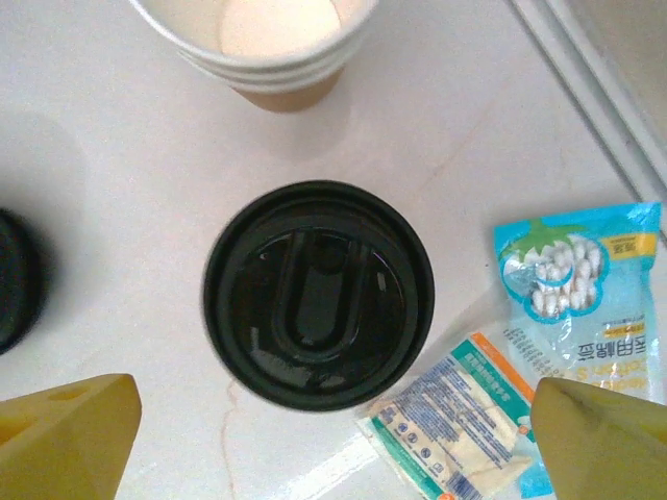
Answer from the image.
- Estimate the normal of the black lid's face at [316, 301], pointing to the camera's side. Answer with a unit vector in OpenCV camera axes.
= (0.10, 0.23, -0.97)
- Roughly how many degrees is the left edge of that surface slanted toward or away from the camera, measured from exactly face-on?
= 3 degrees toward the camera
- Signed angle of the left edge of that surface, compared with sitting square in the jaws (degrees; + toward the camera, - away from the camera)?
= 6
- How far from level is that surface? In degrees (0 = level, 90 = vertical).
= 9 degrees
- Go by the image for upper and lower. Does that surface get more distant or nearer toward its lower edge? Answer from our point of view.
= more distant
